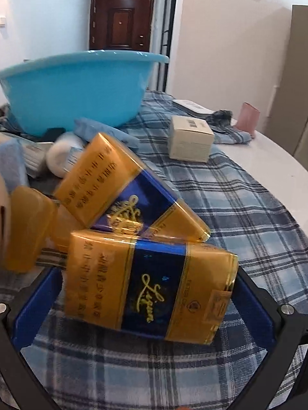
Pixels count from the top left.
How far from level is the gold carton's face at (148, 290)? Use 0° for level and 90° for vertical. 44 degrees.
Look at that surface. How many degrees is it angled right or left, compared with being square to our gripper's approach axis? 6 degrees left.
